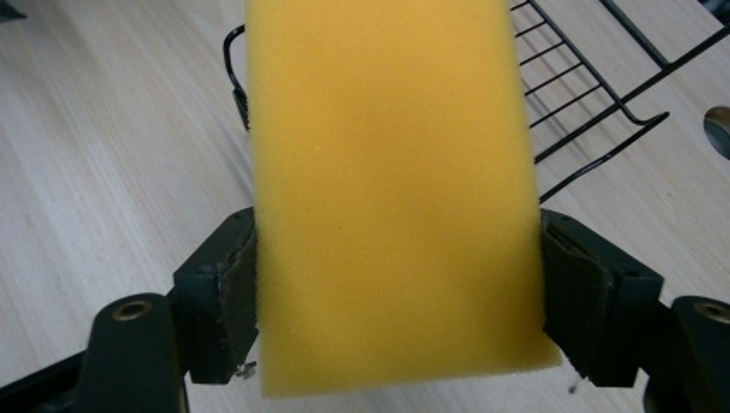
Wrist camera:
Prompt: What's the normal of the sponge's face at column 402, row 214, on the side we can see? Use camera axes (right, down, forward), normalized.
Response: (0.02, -0.09, -1.00)

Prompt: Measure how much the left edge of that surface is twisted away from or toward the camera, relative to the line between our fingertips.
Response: 1 degree toward

